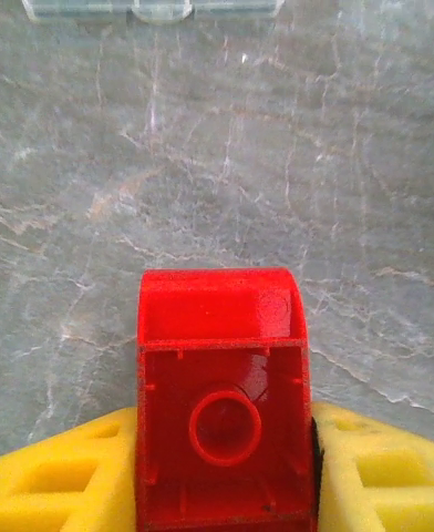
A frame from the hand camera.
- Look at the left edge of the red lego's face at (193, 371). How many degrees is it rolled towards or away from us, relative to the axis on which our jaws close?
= Towards by 7 degrees.
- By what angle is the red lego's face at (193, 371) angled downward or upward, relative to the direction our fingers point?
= Up by 32 degrees.
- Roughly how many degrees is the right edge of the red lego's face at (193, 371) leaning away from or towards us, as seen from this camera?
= Away by 1 degree.
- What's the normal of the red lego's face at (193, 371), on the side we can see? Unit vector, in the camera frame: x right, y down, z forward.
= x=0.07, y=-0.12, z=-0.99
